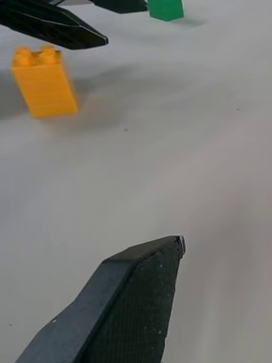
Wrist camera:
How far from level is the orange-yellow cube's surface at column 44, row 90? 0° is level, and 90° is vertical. 88°
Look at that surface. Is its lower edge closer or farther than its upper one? Farther
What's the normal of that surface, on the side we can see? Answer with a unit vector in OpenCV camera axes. x=0.06, y=0.60, z=-0.80
